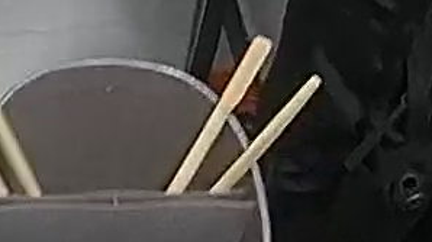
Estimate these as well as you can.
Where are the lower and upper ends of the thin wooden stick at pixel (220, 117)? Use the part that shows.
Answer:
(171, 195) and (266, 38)
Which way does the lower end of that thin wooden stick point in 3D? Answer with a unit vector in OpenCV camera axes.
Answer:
x=-0.51, y=0.83, z=0.22
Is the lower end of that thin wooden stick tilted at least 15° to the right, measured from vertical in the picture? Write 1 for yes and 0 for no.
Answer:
0
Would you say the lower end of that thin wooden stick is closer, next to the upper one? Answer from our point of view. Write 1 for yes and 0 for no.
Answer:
0
